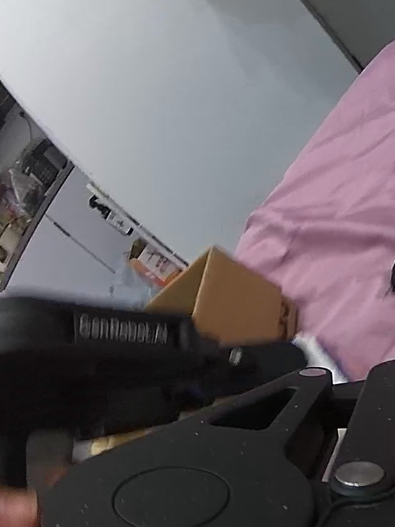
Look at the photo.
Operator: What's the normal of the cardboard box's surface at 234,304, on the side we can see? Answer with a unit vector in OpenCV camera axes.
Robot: x=0.46, y=-0.49, z=-0.74
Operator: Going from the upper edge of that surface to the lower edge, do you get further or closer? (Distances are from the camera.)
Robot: closer
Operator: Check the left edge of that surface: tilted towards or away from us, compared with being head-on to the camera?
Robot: towards us
